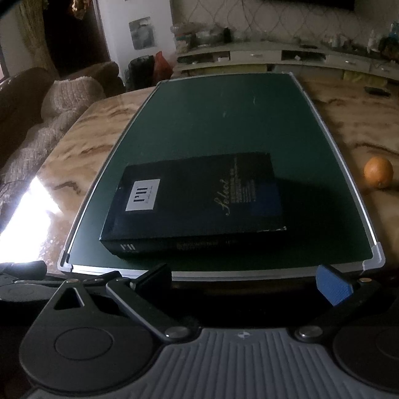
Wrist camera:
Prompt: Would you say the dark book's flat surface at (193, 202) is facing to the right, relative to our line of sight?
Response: No

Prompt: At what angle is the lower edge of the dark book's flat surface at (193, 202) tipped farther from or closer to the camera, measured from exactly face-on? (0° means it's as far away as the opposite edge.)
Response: Closer to the camera by 41 degrees

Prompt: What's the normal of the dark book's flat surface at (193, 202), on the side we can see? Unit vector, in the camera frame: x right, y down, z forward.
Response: x=-0.19, y=-0.65, z=-0.73

